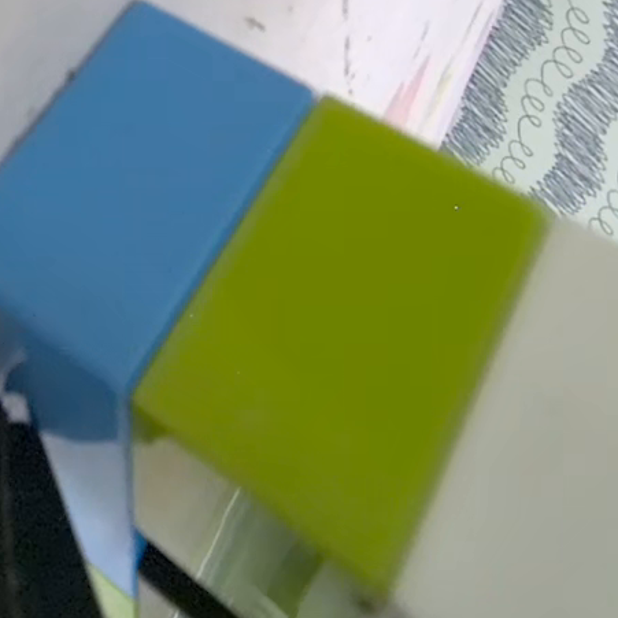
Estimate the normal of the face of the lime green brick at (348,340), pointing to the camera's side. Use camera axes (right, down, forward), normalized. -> [0.12, -0.40, -0.91]
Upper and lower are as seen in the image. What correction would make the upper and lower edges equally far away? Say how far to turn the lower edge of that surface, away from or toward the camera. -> turn it away from the camera by 22 deg
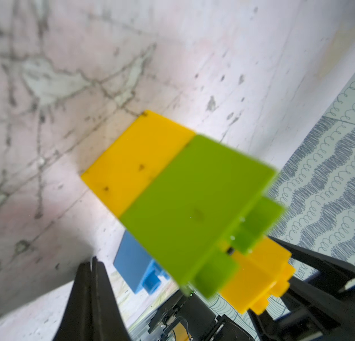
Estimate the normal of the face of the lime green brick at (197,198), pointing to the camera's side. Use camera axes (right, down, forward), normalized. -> [-0.03, -0.50, -0.86]
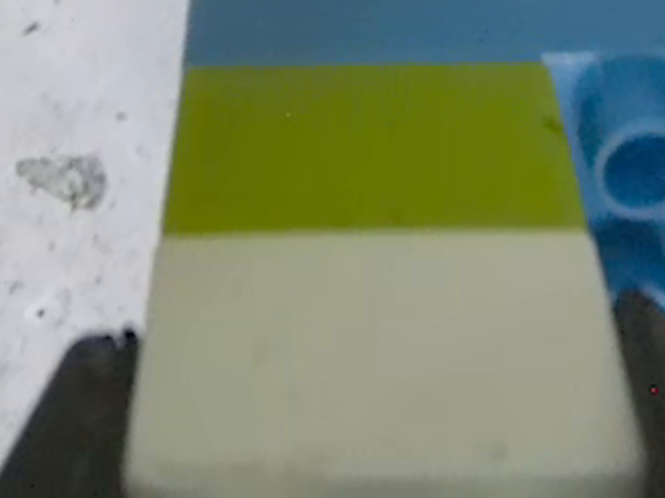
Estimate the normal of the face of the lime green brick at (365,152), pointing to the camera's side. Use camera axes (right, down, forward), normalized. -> [-0.03, -0.75, -0.66]
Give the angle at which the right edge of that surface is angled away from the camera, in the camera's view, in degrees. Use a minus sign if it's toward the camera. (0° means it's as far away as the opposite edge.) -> -1
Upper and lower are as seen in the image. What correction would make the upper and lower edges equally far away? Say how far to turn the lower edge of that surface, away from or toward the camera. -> turn it away from the camera by 52 deg
